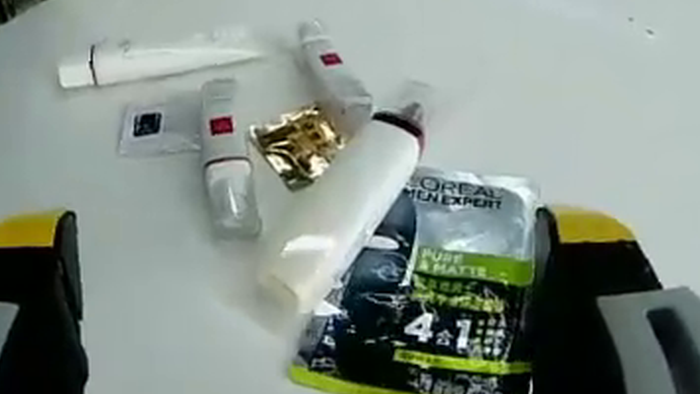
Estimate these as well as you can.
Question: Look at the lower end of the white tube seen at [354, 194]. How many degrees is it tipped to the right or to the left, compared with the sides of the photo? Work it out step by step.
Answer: Ends: lower [275, 294]; upper [425, 88]
Result: 36° left

